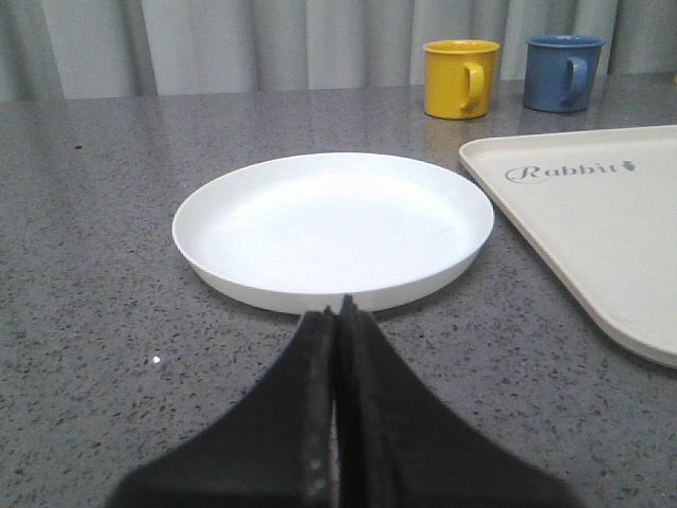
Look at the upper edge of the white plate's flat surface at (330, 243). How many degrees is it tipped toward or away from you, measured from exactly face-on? 61° away from me
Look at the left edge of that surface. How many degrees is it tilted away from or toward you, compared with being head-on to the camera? 6° away from me
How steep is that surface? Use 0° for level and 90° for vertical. 0°
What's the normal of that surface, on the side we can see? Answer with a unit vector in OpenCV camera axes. [-0.04, -0.86, -0.50]
